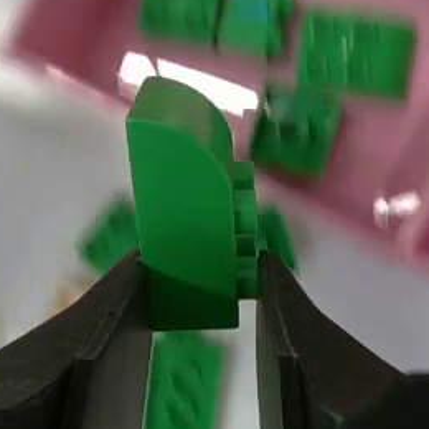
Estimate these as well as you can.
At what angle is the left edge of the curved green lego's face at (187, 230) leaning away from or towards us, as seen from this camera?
away from us by 5°

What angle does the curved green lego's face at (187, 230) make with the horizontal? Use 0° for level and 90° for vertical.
20°

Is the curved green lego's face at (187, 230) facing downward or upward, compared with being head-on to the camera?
downward

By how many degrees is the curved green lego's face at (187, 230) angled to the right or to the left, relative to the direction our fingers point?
to the left by 1°

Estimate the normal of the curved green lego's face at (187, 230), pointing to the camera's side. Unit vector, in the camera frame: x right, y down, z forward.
[-0.04, 0.45, -0.89]

